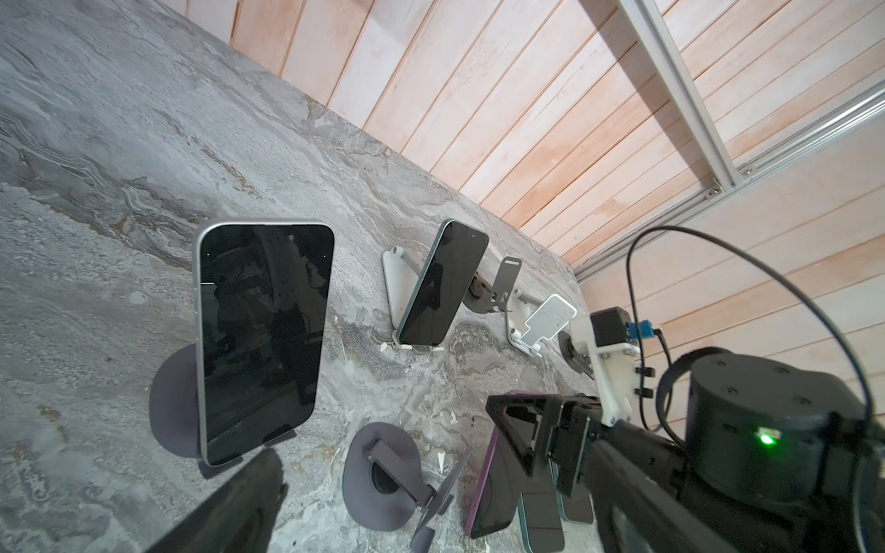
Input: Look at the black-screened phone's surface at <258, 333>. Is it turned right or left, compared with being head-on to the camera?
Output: Right.
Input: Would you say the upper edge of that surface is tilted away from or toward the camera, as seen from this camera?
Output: Toward.
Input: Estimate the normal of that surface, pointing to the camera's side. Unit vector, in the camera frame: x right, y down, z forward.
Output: (0.76, 0.40, -0.51)
